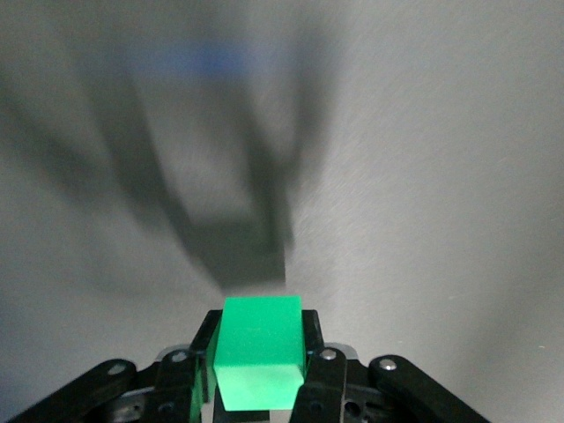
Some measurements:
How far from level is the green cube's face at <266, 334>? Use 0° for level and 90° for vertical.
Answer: 88°
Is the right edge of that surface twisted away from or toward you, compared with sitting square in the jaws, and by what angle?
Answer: 1° toward
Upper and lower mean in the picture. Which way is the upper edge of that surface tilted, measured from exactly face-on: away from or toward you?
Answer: away
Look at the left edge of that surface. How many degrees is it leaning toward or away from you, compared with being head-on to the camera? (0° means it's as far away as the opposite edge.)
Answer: 5° away
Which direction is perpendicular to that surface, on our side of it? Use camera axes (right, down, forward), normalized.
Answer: [-0.03, -0.83, -0.55]
